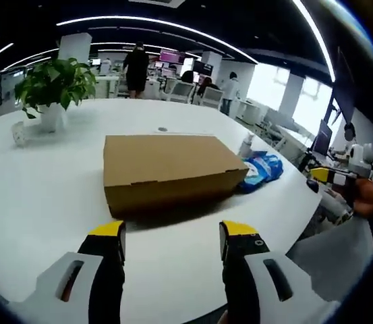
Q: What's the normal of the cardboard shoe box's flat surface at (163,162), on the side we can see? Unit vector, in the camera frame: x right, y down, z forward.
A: [0.24, -0.80, -0.56]
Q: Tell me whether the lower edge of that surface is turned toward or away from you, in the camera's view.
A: Toward.
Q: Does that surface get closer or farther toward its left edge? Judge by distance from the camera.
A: Closer.
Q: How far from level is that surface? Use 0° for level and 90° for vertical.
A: 1 degree.
